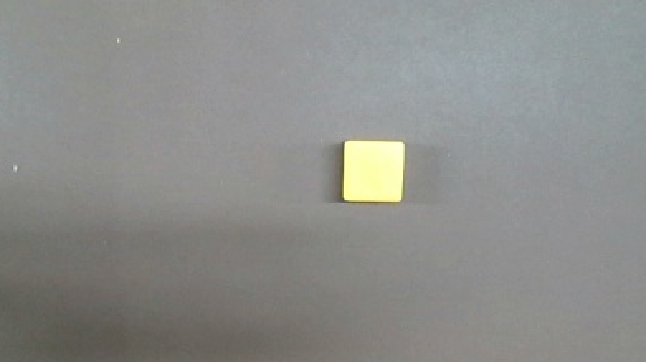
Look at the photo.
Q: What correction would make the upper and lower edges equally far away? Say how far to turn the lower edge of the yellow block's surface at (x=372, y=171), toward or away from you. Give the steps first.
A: Normal (right, down, forward): (-0.05, 0.03, -1.00)
Result: Turn it 1 degree toward me
